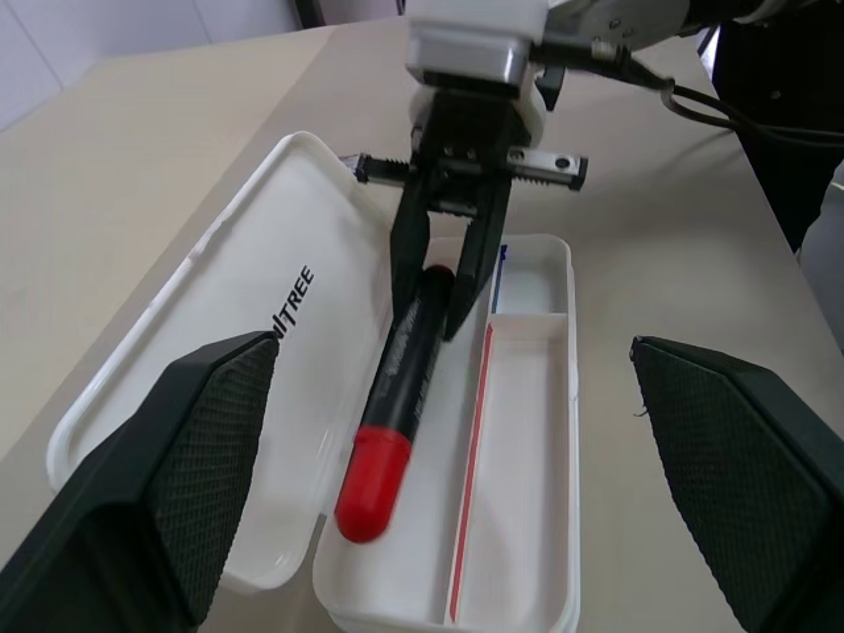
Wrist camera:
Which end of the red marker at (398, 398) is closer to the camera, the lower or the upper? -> The lower end.
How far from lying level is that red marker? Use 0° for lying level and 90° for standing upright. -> 0 degrees.
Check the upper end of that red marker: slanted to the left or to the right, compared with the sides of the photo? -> To the right.
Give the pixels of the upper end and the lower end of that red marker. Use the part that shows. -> (441, 266) and (350, 540)
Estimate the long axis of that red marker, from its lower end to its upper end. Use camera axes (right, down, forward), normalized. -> x=0.23, y=-0.69, z=0.69
